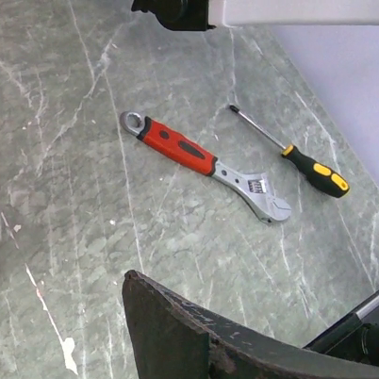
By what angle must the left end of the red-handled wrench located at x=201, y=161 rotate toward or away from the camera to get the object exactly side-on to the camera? Turn it away from the camera by 26 degrees.
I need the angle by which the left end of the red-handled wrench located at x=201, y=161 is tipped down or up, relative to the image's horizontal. Up by 30 degrees.
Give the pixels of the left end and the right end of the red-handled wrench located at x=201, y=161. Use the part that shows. x=121, y=115 and x=292, y=213
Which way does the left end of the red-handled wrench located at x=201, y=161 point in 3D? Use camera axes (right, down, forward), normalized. x=-0.77, y=-0.47, z=-0.43
